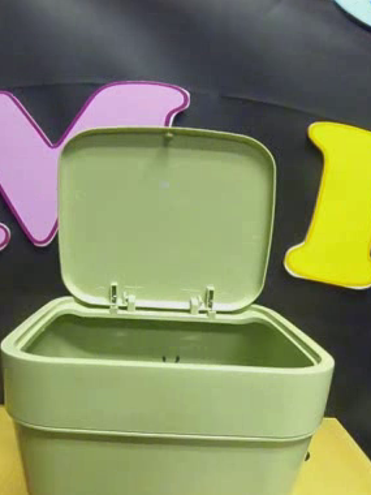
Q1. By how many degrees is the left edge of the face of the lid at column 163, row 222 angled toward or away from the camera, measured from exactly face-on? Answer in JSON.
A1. {"direction": "toward", "degrees": 3}

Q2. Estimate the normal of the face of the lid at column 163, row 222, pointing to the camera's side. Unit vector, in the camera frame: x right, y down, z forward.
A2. (0.10, 0.09, -0.99)

